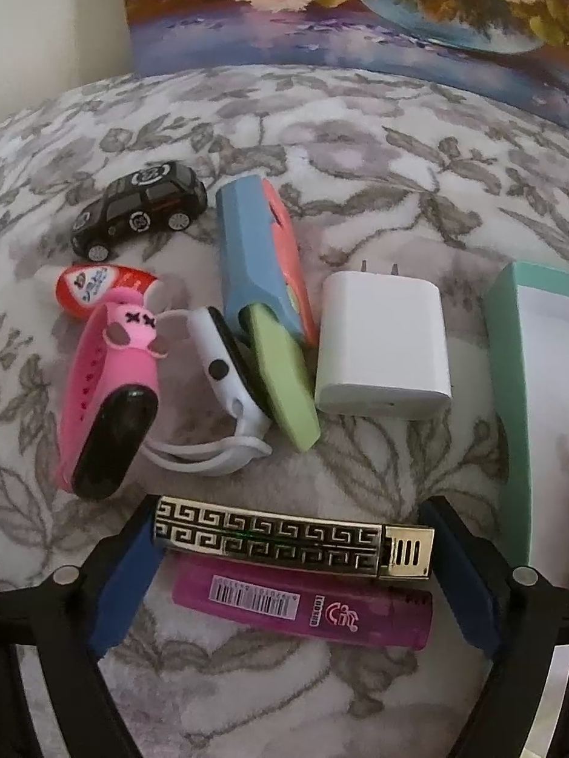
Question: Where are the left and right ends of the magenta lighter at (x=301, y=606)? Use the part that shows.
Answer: (x=173, y=574) and (x=432, y=622)

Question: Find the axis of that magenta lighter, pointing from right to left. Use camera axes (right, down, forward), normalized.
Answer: [-0.98, -0.17, 0.12]

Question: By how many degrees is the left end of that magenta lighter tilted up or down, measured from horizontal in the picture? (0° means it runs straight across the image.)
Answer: 10° up.

